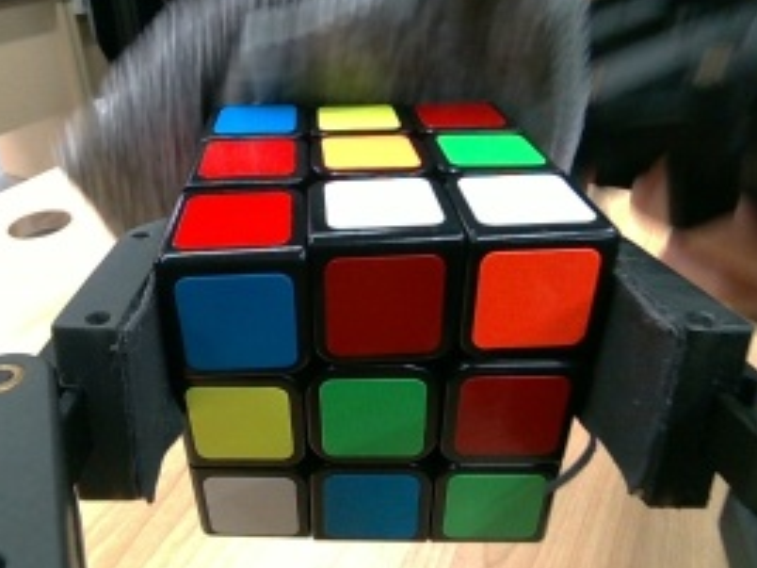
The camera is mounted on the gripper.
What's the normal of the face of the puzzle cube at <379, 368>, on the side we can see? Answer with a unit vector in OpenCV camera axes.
[0.06, 0.45, -0.89]
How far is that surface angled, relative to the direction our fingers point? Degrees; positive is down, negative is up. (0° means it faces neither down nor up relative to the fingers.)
6
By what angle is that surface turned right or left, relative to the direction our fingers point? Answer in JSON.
{"direction": "left", "degrees": 3}
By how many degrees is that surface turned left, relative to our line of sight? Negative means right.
-4
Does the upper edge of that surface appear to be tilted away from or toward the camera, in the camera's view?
toward
